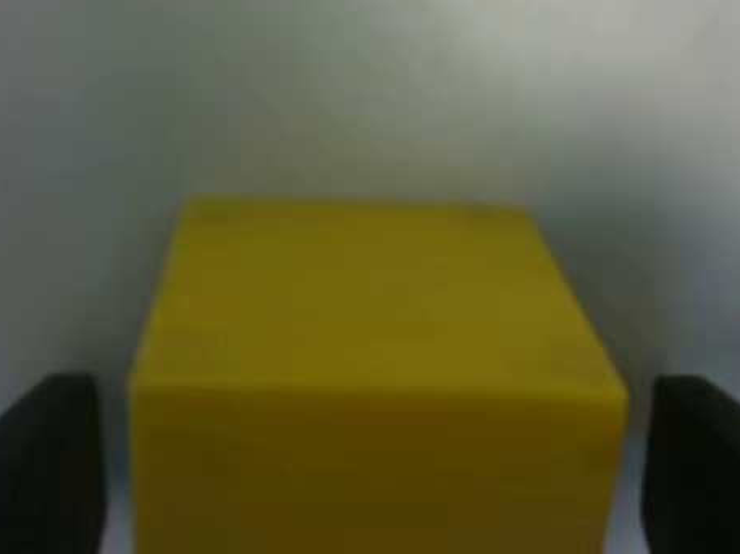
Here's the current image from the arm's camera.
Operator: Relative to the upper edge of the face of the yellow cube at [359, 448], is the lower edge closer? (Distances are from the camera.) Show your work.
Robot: Normal (right, down, forward): (0.04, 0.45, -0.89)
Result: nope
